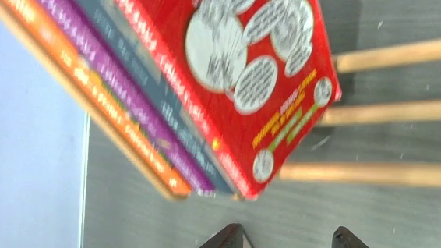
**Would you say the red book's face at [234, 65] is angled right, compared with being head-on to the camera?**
yes

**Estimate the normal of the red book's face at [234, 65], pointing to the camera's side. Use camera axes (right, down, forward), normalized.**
(0.61, 0.13, -0.78)

